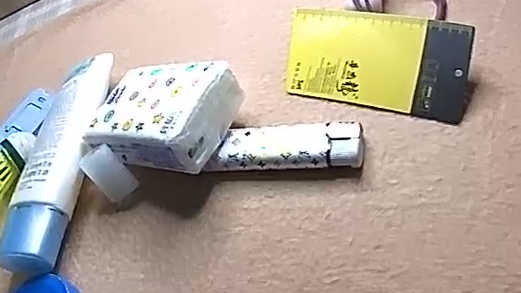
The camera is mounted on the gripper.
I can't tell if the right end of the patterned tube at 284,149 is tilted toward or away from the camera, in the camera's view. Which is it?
Toward the camera.
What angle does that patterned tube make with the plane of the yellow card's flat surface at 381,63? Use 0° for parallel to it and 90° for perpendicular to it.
7°.
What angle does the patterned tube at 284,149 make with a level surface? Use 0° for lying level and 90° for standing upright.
0°.
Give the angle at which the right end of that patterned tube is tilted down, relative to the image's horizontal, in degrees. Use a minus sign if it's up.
-3
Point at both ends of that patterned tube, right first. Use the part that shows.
365,146 and 204,153
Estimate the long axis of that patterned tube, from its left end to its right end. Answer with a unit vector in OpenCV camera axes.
[0.93, -0.06, -0.37]
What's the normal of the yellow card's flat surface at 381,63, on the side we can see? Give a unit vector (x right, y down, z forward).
[-0.48, -0.19, -0.86]
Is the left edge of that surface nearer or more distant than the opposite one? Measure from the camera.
More distant.
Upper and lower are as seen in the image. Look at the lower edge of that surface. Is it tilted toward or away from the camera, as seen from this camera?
Toward the camera.
